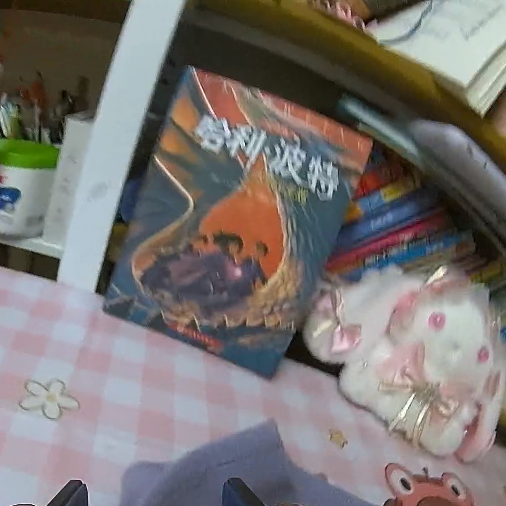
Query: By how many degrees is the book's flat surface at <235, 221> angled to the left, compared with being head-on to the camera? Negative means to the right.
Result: 0
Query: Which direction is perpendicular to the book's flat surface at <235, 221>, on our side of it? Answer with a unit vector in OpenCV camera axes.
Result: [0.04, 0.08, -1.00]
